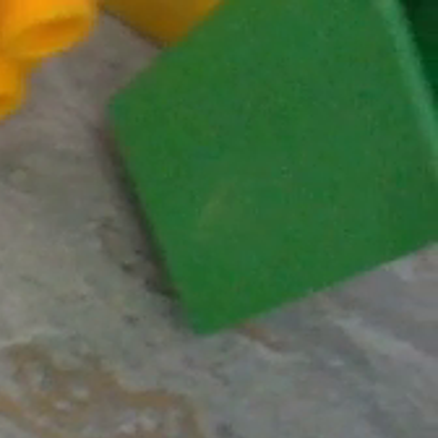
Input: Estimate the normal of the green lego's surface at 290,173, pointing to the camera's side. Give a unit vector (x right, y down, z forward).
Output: x=-0.74, y=0.28, z=-0.61
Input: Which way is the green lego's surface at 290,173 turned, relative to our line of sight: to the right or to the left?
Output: left
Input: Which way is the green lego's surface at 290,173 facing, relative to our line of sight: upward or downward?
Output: down
